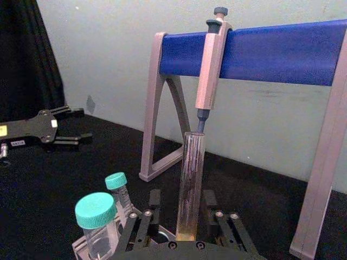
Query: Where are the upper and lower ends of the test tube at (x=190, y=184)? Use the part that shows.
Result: (x=195, y=132) and (x=184, y=241)
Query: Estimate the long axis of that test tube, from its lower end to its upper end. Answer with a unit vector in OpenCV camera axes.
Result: x=0.08, y=-0.98, z=-0.17
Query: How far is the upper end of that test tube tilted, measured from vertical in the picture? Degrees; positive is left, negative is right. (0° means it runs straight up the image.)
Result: -6
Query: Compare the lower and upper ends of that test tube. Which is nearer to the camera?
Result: The upper end.
